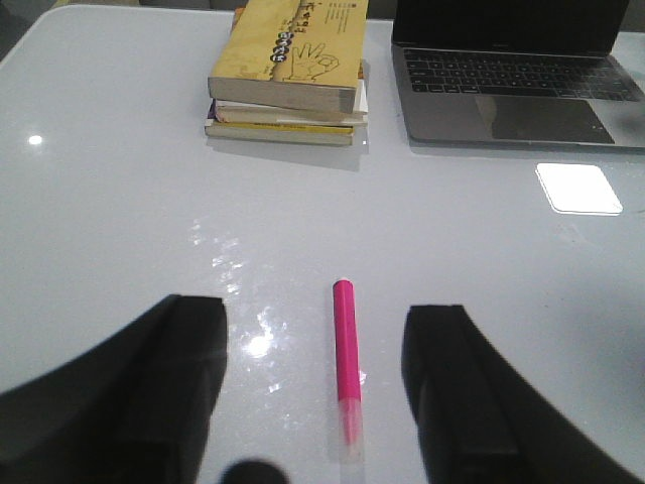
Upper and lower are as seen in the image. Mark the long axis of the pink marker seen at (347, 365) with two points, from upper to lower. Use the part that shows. (342, 279) and (353, 461)
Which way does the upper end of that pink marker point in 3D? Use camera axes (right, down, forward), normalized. (-0.03, -0.80, 0.60)
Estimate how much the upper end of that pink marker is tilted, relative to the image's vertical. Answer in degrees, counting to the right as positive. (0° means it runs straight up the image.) -4
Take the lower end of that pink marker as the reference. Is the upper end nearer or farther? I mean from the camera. farther
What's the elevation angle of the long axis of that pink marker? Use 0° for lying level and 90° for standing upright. 4 degrees
